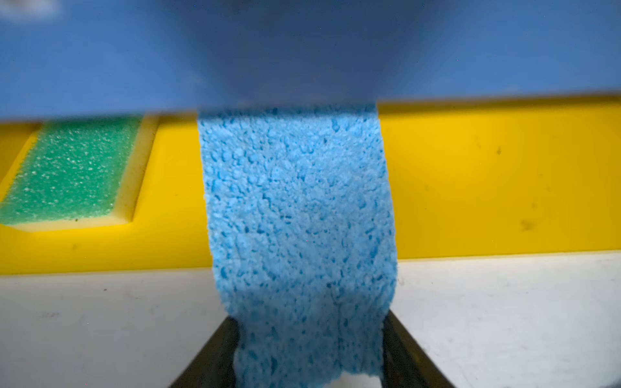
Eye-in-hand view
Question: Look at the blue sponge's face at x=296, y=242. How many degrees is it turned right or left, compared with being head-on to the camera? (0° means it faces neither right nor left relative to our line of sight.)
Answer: 0 degrees

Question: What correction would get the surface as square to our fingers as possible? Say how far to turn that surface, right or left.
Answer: Turn it left by 3 degrees

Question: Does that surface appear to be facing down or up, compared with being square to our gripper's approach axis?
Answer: Up

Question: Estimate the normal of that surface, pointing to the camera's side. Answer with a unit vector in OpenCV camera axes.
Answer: [0.06, -0.13, -0.99]

